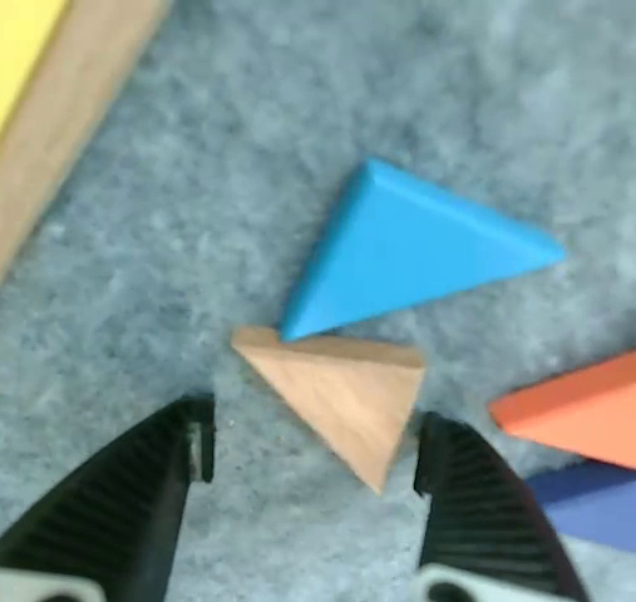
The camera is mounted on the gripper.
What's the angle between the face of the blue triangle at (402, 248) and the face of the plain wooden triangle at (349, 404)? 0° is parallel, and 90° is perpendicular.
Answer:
2 deg
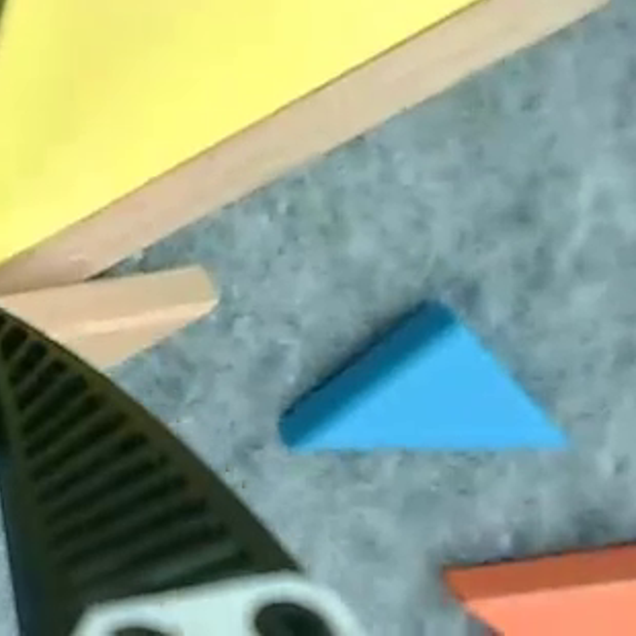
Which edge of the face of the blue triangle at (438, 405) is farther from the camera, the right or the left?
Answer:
right
